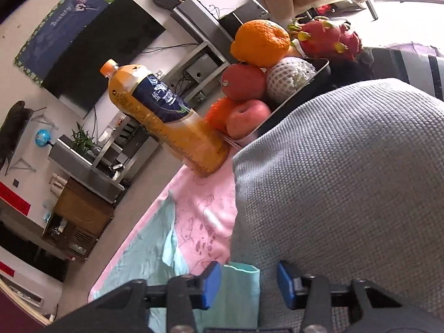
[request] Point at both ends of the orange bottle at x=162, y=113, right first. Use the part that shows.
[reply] x=220, y=166 and x=105, y=63
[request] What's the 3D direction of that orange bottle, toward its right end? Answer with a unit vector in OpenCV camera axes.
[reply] x=0.65, y=0.61, z=0.44
